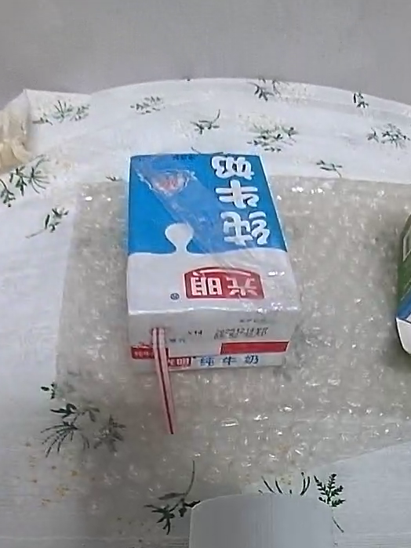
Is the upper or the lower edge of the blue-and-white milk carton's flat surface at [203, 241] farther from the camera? Upper.
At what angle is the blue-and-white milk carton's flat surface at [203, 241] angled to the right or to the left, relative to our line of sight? Right by 6 deg.
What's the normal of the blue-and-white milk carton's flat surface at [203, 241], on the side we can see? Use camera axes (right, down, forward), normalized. (0.07, -0.68, -0.73)
